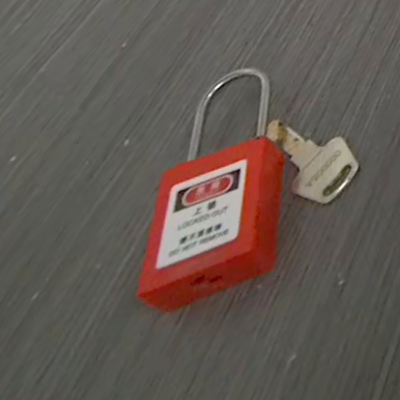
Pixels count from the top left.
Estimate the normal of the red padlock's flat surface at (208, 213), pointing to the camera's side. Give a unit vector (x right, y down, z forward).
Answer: [-0.48, -0.44, -0.76]
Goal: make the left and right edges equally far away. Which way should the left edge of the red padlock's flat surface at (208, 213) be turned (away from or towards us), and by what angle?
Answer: turn it 32° towards us
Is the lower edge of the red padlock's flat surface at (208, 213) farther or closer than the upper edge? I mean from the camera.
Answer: closer
